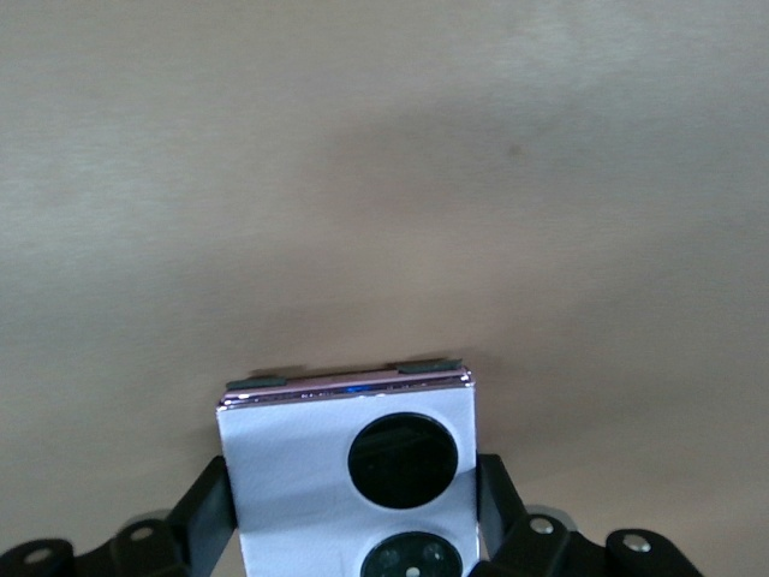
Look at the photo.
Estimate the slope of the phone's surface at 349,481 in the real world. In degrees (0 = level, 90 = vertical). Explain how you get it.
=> Normal (right, down, forward): [0.02, 0.21, -0.98]
Up: [0.06, 0.23, -0.97]
Result: 3 degrees
